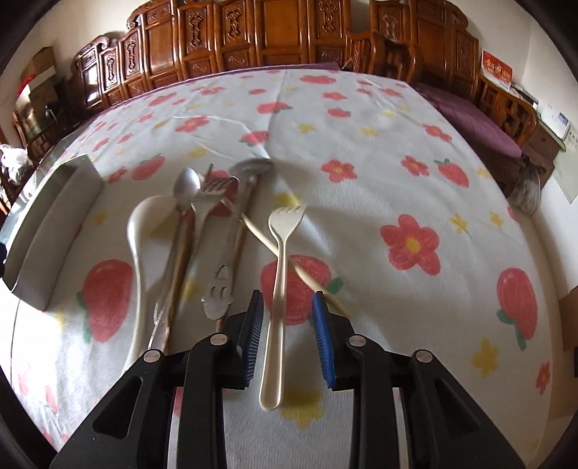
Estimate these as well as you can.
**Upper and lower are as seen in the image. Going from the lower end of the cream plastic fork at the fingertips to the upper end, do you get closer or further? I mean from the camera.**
further

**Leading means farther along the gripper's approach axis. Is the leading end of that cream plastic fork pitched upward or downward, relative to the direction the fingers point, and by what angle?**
upward by 45 degrees

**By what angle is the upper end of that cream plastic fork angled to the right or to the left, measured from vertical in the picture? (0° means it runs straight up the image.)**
to the right by 4 degrees

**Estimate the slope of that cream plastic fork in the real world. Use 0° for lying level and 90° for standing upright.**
2 degrees

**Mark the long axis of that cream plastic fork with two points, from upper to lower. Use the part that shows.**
284,203 and 271,410

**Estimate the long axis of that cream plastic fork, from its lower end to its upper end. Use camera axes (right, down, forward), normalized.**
[0.04, -0.85, 0.53]

